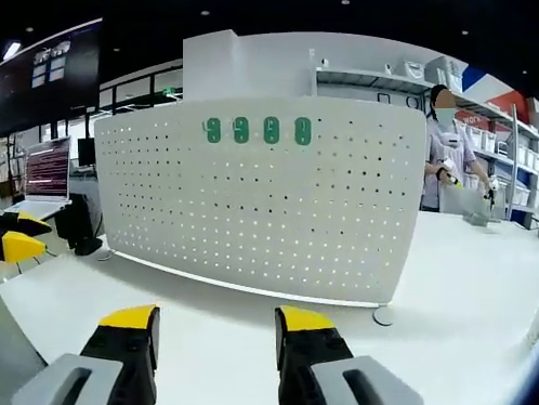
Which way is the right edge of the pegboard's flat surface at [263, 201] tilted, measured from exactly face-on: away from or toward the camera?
toward
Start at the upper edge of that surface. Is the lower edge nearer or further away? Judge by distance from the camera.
further away
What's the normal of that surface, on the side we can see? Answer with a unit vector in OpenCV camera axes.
(-0.19, 0.25, -0.95)
